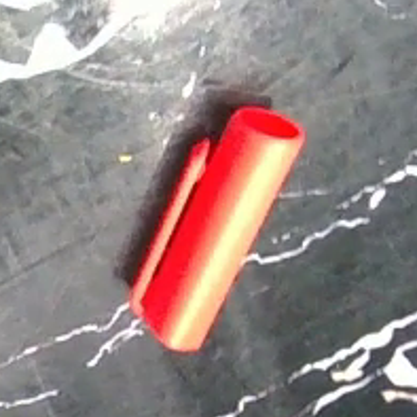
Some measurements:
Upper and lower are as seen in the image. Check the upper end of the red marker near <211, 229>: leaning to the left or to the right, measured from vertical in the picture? Right.
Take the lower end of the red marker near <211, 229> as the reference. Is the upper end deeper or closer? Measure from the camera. Closer.
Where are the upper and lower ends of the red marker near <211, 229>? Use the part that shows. <269, 111> and <157, 342>
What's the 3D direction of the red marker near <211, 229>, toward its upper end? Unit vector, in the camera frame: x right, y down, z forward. [0.37, -0.84, -0.40]
